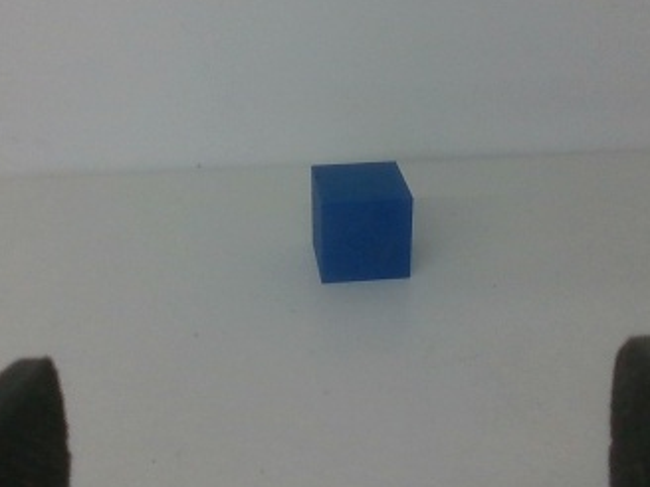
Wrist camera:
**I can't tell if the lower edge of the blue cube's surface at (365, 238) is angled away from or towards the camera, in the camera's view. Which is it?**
away

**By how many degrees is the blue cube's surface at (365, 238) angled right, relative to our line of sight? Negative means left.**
8

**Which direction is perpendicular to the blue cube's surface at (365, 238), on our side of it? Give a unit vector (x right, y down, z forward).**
(0.08, 0.57, -0.82)

